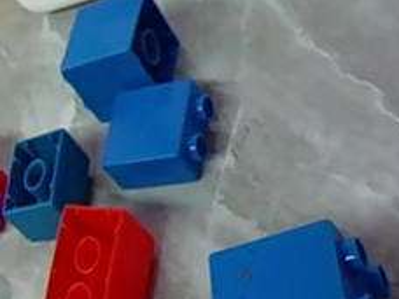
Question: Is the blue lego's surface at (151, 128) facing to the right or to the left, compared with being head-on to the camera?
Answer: left

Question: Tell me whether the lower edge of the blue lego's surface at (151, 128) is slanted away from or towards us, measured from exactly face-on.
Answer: towards

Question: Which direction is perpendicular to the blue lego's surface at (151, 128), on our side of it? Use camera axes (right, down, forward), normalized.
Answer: [-0.49, -0.52, -0.70]

